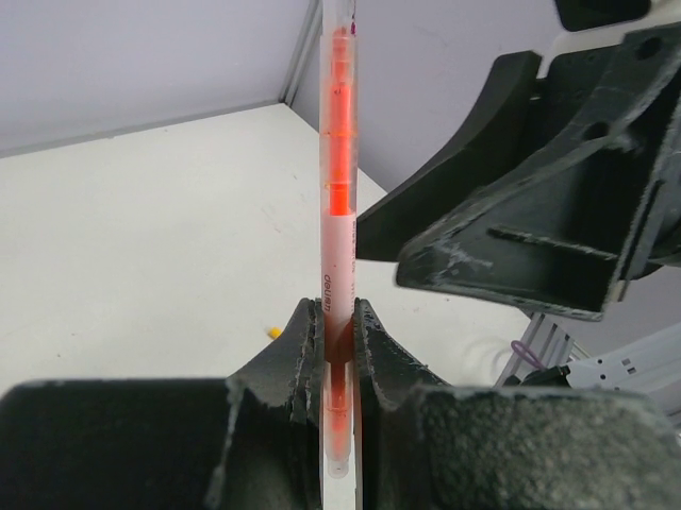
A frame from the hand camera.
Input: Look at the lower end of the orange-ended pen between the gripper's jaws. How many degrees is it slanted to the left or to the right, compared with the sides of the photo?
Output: 0 deg
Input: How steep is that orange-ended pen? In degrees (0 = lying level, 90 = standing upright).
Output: 53 deg
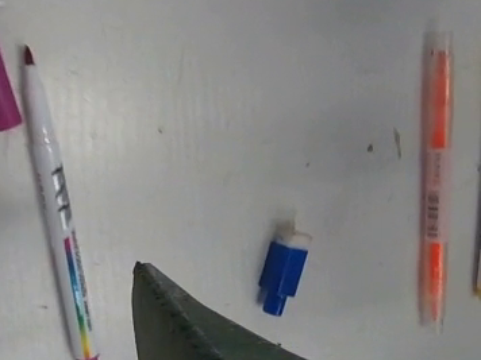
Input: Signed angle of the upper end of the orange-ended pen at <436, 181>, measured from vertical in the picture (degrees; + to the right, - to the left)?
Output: 2
